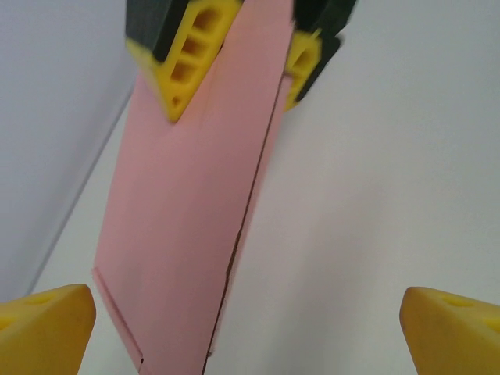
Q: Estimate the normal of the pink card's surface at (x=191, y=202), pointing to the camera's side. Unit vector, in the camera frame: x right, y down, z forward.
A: x=-0.73, y=-0.15, z=-0.67
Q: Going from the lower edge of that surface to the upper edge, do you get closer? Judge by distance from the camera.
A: no
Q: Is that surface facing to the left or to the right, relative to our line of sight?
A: left
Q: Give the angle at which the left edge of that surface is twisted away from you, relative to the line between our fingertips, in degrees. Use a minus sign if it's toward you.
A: 46
